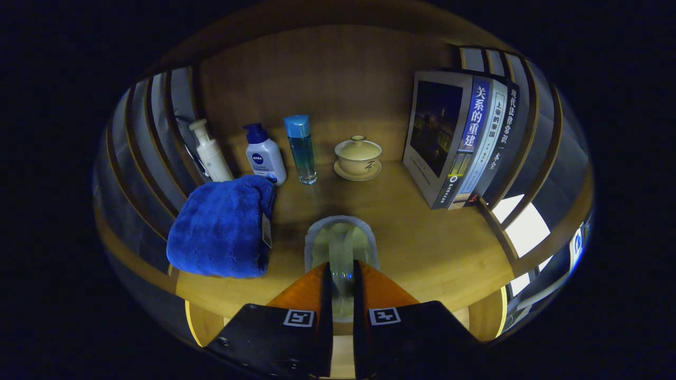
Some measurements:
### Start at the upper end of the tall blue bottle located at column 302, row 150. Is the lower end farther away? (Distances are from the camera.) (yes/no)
yes

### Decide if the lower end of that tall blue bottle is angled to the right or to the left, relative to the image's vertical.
to the right

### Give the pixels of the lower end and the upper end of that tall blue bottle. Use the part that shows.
column 309, row 185 and column 295, row 115

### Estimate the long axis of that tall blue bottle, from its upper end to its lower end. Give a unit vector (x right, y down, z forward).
[0.04, 0.70, 0.71]

